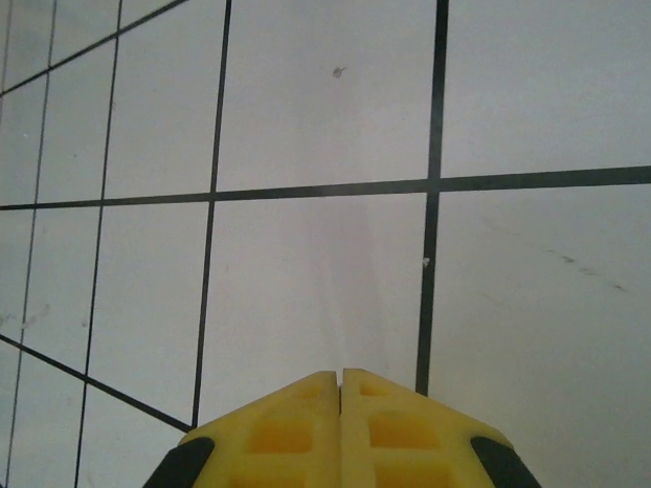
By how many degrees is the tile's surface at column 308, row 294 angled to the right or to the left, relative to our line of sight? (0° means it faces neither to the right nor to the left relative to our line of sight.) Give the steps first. Normal (right, down, forward): (-0.59, -0.07, -0.80)
Result: To the left by 39 degrees.
